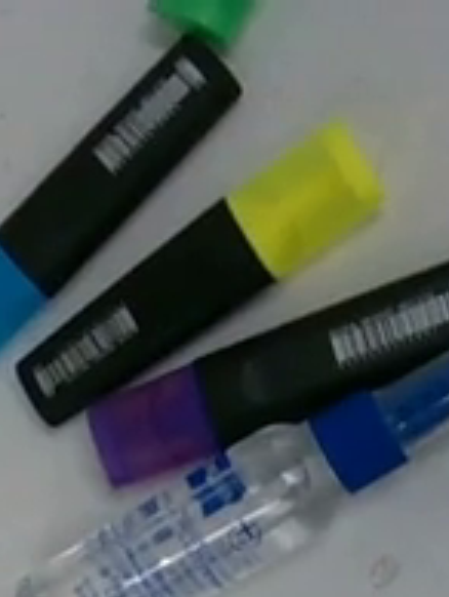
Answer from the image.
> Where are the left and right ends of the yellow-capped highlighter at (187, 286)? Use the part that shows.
(27, 396) and (368, 161)
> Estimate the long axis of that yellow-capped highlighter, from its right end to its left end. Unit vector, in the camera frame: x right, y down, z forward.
(-0.83, 0.53, 0.15)
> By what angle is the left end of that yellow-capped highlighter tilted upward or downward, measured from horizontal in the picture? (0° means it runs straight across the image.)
downward by 35°
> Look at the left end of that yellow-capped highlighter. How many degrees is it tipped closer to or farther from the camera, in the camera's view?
farther from the camera by 10°
